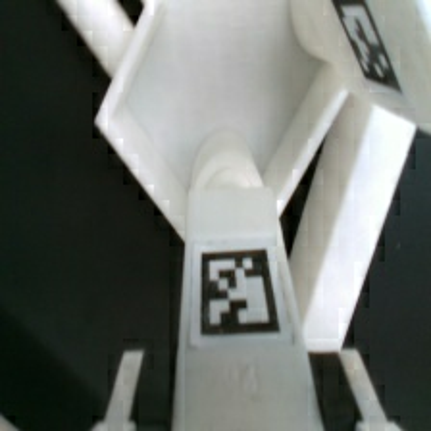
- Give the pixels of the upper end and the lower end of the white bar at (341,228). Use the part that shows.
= (379,101) and (307,347)
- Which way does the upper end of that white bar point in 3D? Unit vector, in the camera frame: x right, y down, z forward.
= x=0.36, y=-0.90, z=-0.26
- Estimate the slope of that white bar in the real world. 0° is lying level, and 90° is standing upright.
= 2°.
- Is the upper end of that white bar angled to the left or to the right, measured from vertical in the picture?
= Right.
